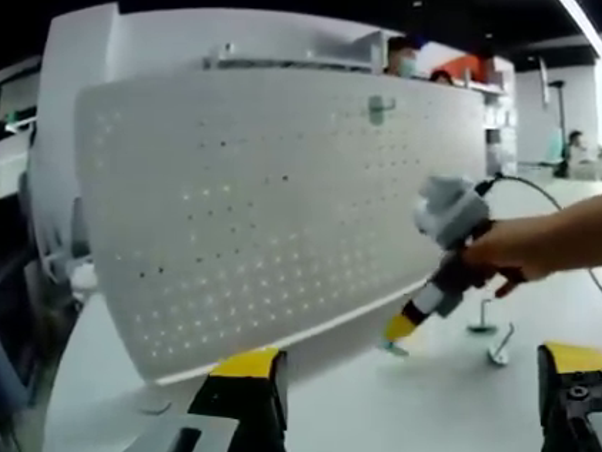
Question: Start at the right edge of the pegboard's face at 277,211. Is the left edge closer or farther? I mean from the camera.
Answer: Closer

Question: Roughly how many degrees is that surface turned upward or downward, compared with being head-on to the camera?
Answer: 7° down

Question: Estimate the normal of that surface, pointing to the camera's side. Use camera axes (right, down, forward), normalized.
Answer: [0.39, 0.16, -0.90]

